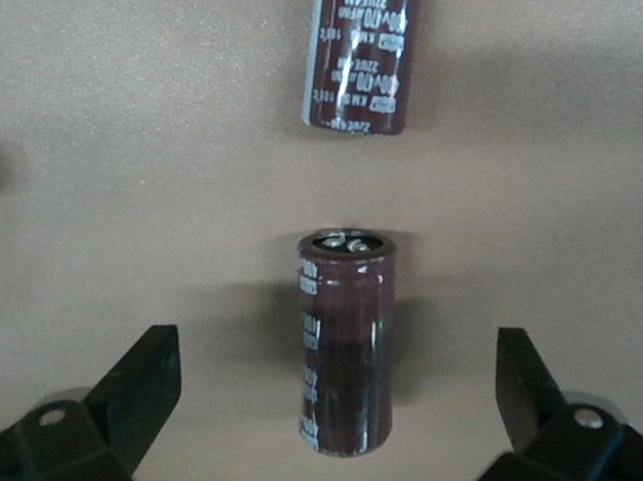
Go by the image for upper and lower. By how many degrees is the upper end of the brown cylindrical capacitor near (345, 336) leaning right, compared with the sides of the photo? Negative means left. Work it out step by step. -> Ends: upper (347, 230); lower (343, 455)
Result: 1
